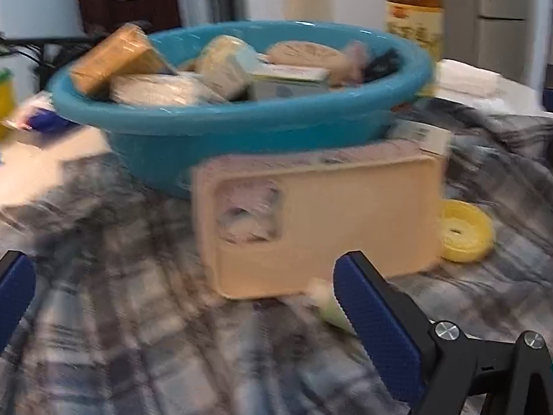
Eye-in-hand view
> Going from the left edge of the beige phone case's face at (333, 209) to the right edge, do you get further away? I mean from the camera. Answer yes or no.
yes
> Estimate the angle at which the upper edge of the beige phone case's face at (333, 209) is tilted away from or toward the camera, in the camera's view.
toward by 5 degrees
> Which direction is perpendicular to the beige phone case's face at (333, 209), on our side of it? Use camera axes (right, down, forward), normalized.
[0.10, 0.08, -0.99]
